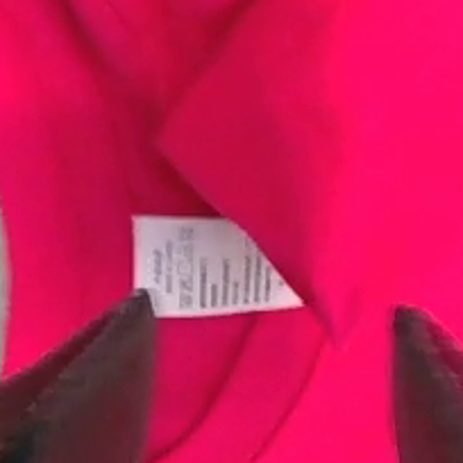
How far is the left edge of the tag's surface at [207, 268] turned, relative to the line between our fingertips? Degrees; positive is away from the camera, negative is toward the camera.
-17
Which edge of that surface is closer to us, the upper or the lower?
Upper
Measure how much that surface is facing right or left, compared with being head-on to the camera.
11 degrees right
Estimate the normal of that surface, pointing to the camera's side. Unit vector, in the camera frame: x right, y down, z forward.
[0.20, 0.33, -0.92]
